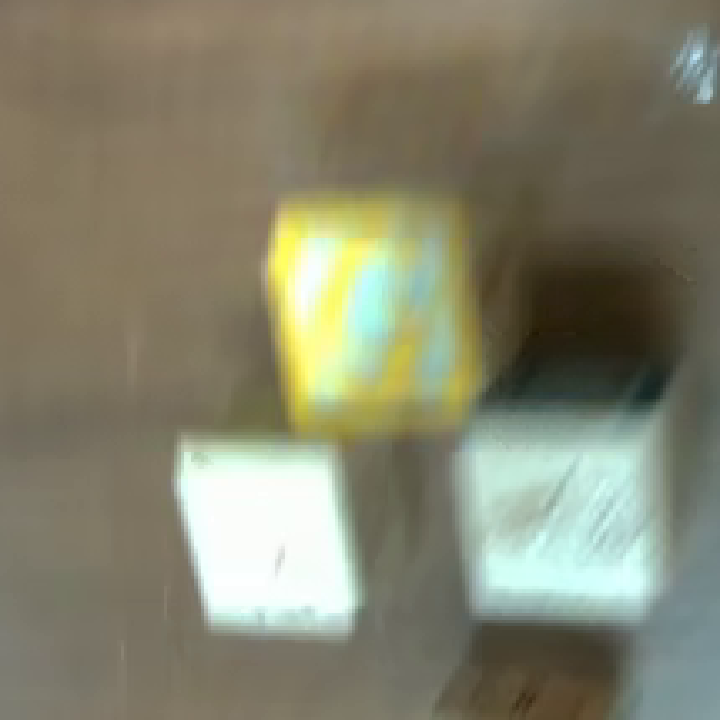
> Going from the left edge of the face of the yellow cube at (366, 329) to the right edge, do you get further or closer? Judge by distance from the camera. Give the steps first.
Normal (right, down, forward): x=-0.37, y=0.31, z=-0.88
Result: closer
